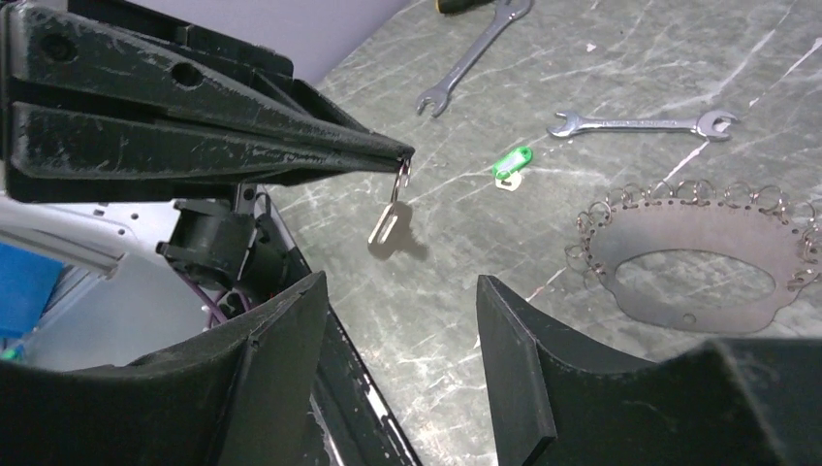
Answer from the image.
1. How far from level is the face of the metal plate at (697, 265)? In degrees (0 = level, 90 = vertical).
0 degrees
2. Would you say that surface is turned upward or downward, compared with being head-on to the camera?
up
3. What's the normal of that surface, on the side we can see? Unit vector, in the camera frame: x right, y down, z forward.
[-0.41, -0.42, -0.81]
